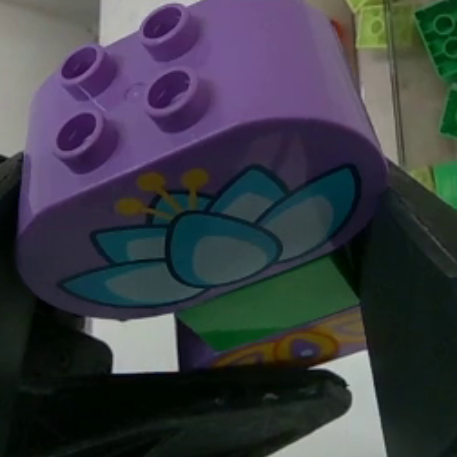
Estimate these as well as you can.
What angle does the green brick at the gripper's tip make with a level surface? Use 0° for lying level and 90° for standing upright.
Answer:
28 degrees
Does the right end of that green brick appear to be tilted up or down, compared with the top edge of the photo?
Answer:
up
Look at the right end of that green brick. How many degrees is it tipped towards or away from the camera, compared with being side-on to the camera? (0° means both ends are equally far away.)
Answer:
towards by 18 degrees
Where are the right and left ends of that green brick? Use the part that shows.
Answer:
(350, 279) and (182, 337)
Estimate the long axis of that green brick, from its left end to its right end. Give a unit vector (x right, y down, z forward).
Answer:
[0.89, -0.33, -0.32]
